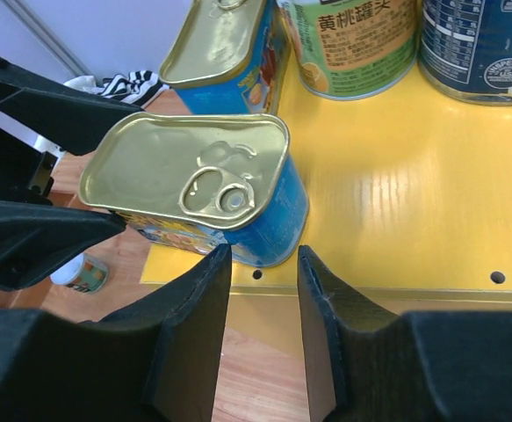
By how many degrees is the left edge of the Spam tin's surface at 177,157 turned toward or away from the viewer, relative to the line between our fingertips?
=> 20° away from the viewer
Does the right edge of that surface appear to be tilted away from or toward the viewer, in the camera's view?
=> Toward the viewer
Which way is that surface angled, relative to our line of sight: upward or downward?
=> Upward
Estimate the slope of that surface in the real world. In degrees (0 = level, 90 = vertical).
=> 2°
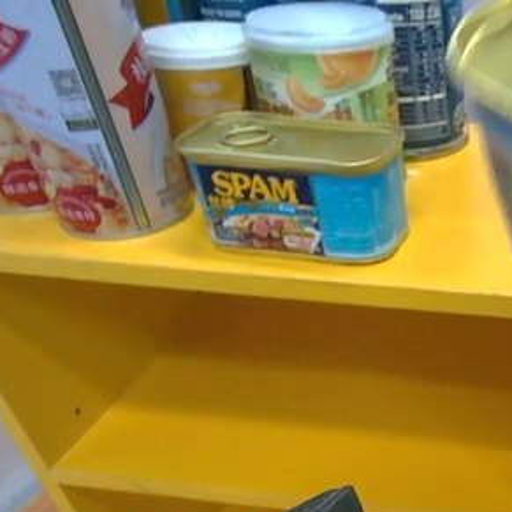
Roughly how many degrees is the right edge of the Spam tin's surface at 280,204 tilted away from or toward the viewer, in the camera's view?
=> 30° toward the viewer
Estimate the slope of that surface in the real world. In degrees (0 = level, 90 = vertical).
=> 89°
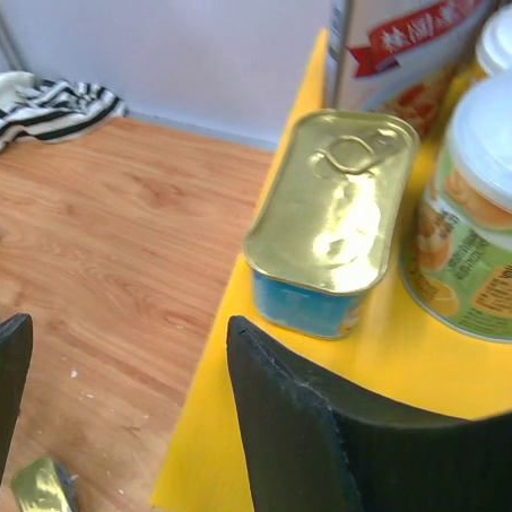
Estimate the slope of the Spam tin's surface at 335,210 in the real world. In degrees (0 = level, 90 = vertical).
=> 1°
